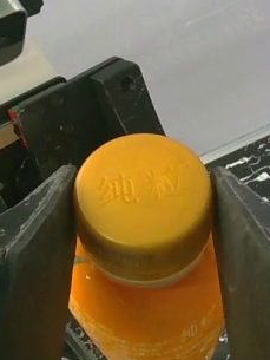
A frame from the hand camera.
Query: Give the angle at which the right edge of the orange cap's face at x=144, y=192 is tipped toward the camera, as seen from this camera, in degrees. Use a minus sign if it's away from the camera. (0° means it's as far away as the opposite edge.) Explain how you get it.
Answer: Normal (right, down, forward): x=0.00, y=-0.55, z=-0.84
Result: -1
